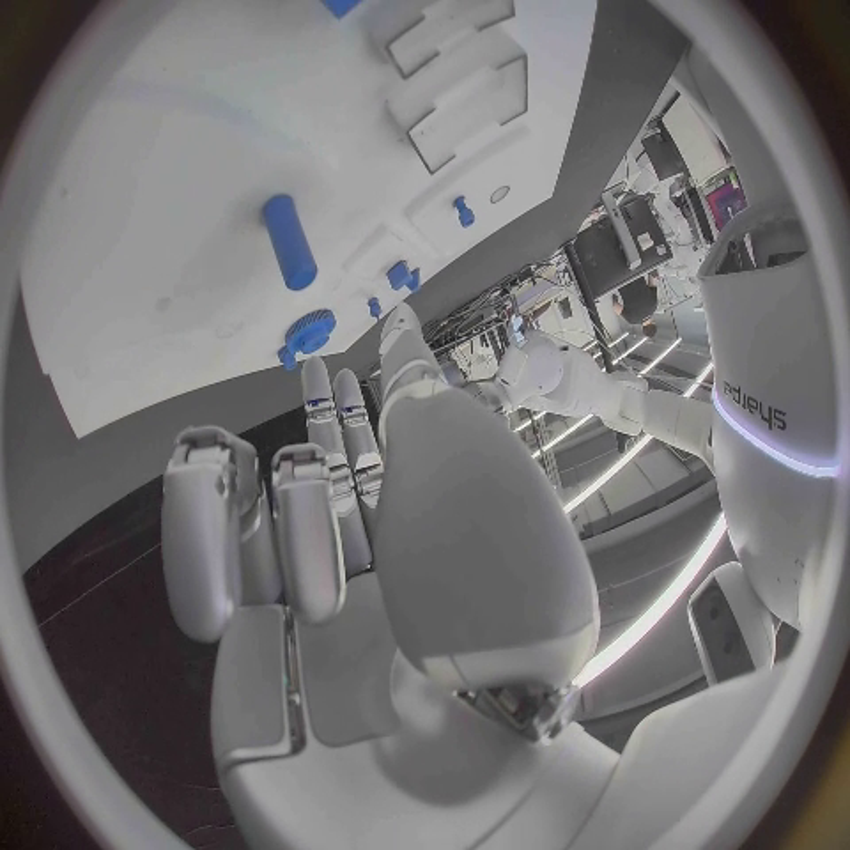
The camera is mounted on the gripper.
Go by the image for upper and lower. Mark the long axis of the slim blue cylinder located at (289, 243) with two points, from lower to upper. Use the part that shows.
(305, 287) and (274, 197)

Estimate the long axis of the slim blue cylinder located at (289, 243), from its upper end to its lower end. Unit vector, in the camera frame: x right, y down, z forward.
x=0.47, y=0.88, z=0.08

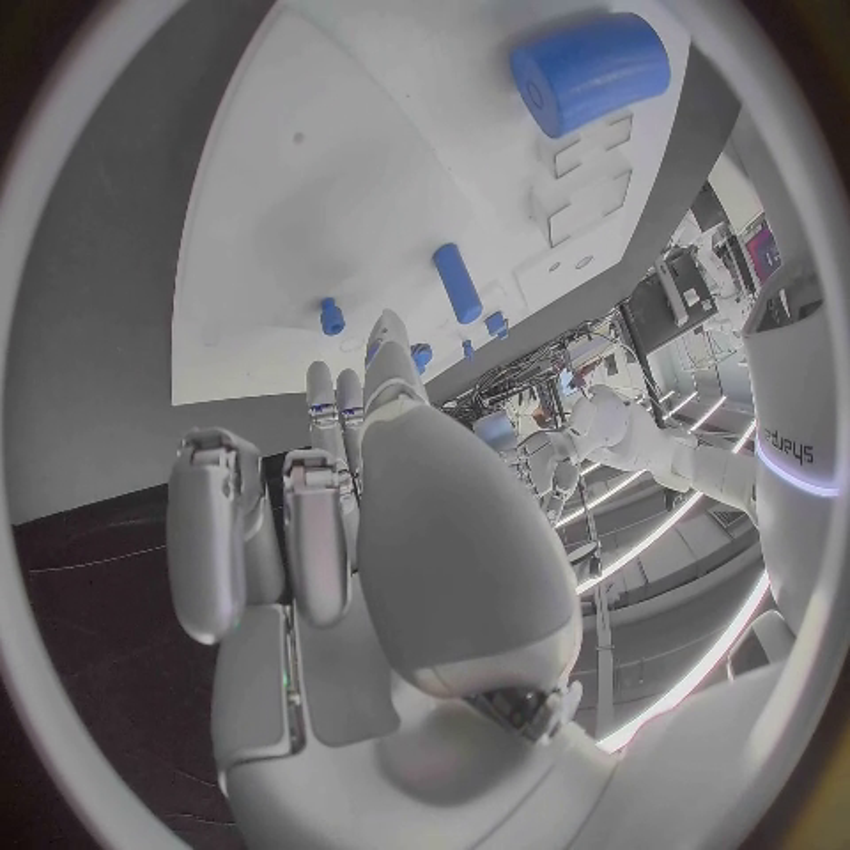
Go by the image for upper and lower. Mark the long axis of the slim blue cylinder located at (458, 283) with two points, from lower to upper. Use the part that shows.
(473, 321) and (442, 246)

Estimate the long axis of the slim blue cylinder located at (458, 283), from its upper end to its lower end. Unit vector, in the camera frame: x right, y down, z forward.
x=0.35, y=0.93, z=-0.09

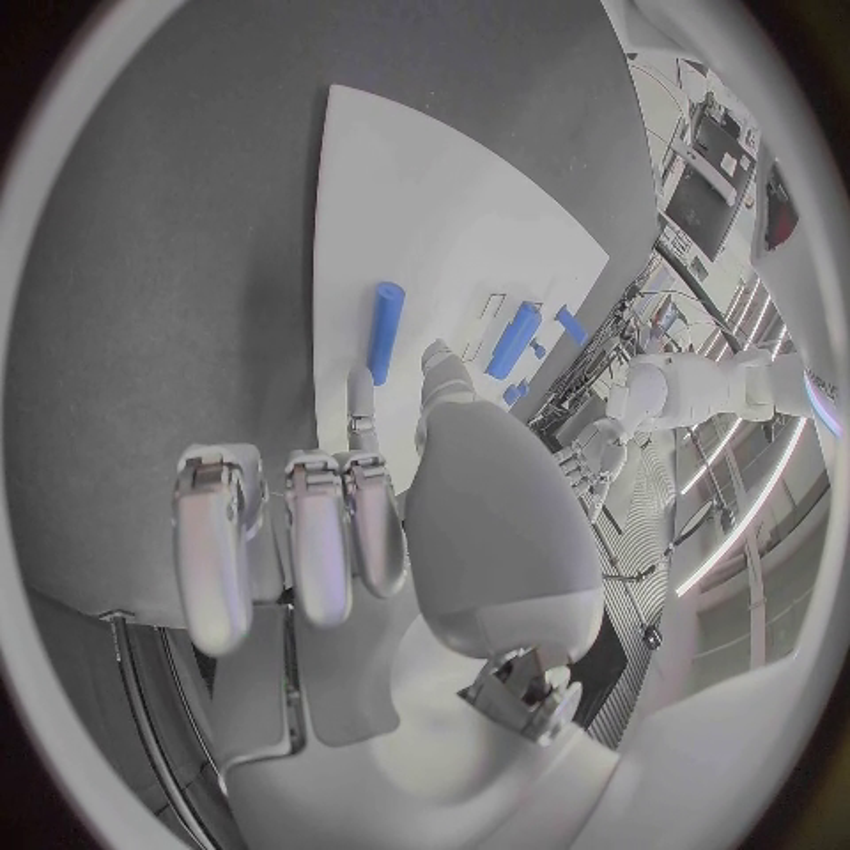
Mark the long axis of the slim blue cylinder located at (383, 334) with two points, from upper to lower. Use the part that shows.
(392, 283) and (375, 385)

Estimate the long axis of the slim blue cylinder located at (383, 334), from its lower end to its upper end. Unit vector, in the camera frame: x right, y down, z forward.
x=0.28, y=-0.60, z=-0.75

